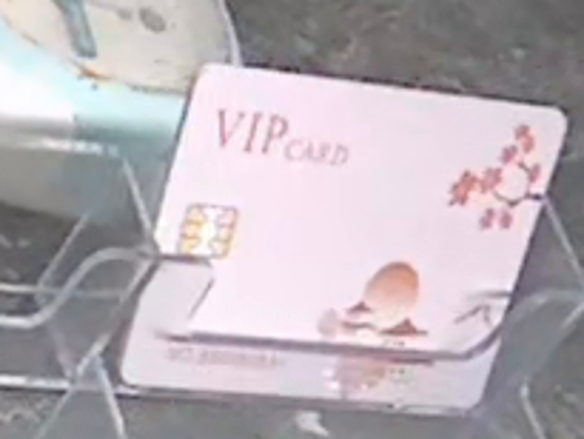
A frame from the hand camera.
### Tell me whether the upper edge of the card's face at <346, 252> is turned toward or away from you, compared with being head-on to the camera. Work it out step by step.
Normal (right, down, forward): x=0.66, y=0.23, z=-0.71
Result: Toward.

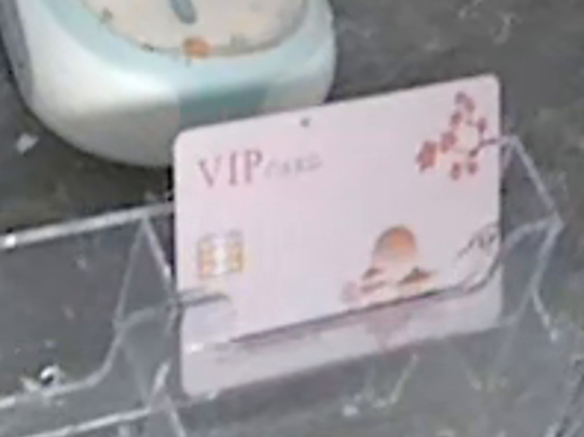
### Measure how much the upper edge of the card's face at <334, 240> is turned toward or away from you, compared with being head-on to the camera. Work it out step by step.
Normal (right, down, forward): x=0.56, y=0.24, z=-0.80
Result: Toward by 17 degrees.

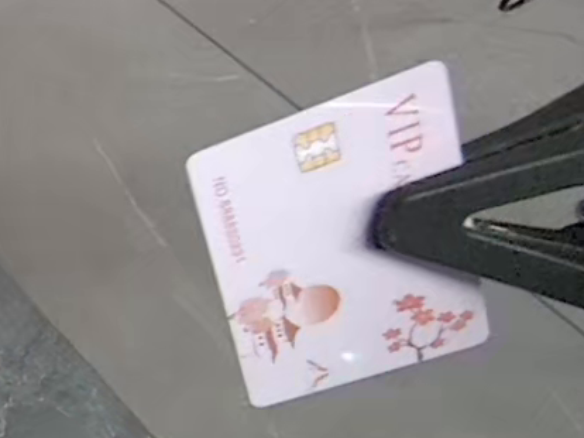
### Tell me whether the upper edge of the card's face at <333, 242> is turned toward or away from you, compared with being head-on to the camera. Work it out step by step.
Normal (right, down, forward): x=0.47, y=0.42, z=-0.78
Result: Toward.

